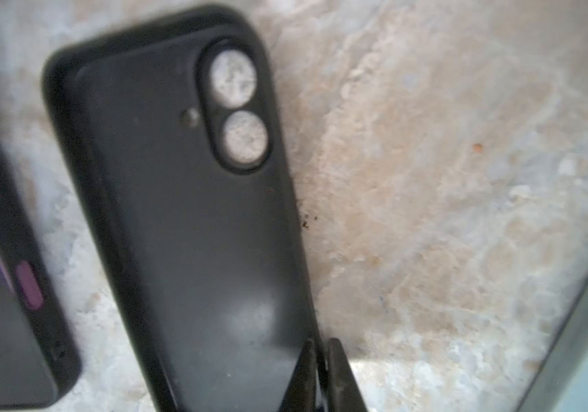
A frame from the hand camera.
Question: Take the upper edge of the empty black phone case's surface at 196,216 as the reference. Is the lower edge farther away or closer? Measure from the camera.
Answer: farther away

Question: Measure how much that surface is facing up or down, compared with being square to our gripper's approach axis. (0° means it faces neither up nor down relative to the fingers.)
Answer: 14° up

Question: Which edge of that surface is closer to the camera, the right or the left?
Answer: the right edge

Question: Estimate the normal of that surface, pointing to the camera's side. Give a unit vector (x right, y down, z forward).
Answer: x=-0.17, y=0.15, z=-0.97

